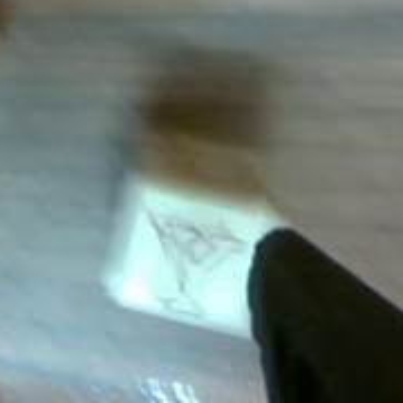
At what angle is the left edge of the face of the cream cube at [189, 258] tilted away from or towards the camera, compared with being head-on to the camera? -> towards by 6°
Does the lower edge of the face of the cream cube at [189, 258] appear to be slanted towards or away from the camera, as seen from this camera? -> away
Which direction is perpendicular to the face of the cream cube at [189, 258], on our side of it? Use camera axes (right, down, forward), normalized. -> x=0.11, y=0.39, z=-0.91
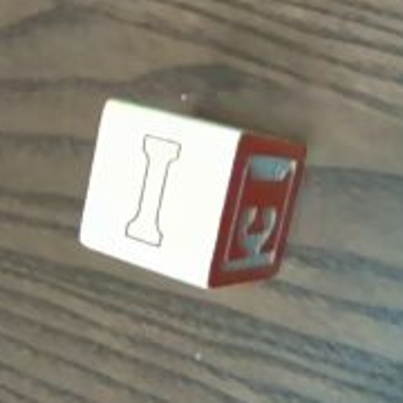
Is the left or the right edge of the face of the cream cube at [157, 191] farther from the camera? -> left
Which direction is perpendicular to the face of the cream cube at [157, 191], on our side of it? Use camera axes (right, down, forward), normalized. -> x=-0.51, y=0.06, z=-0.86
